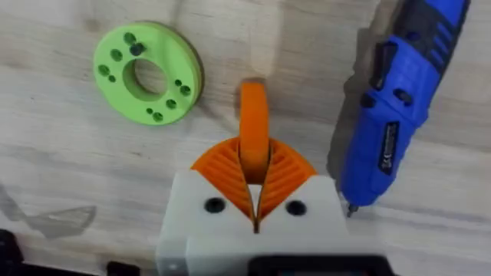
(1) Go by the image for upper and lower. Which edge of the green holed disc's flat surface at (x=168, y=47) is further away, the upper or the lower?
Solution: lower
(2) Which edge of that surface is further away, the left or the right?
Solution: left
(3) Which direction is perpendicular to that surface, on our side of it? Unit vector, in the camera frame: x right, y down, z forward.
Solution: [-0.08, 0.51, -0.85]
